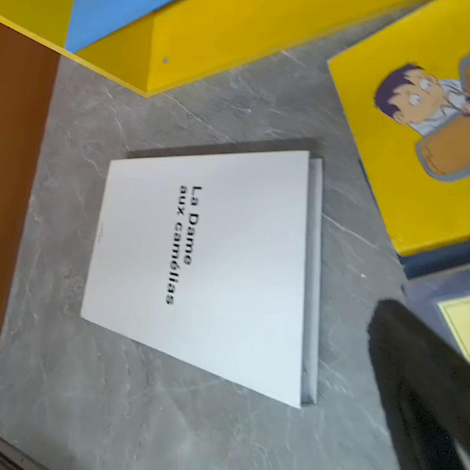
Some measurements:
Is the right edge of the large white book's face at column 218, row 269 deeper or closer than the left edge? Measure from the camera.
Closer

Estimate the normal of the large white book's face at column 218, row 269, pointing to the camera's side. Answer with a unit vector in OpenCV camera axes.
(-0.59, -0.11, -0.80)

